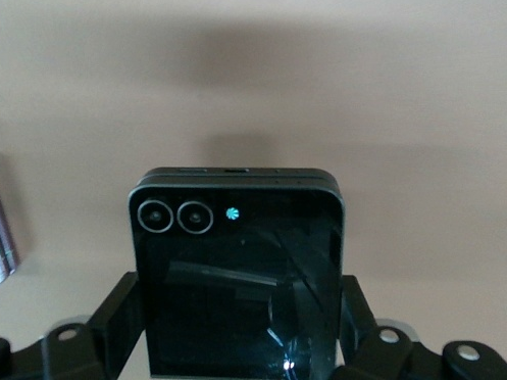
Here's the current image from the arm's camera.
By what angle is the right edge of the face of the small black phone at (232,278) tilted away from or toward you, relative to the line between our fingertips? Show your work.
Normal (right, down, forward): [-0.10, 0.40, -0.91]
Line between the fingertips: [1.00, -0.02, -0.04]
Result: toward me by 4°
